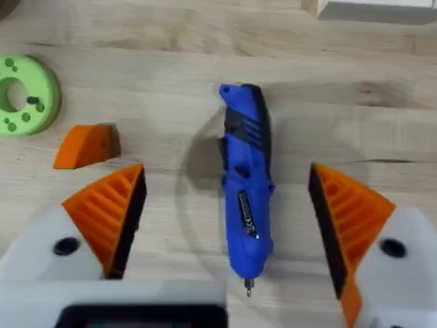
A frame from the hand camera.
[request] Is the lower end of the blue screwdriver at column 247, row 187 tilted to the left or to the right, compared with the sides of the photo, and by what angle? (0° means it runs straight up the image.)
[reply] right by 1 deg
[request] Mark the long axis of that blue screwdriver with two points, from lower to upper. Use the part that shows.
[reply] column 249, row 296 and column 245, row 84
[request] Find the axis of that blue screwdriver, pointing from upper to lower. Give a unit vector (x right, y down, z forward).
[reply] (0.02, 1.00, 0.05)
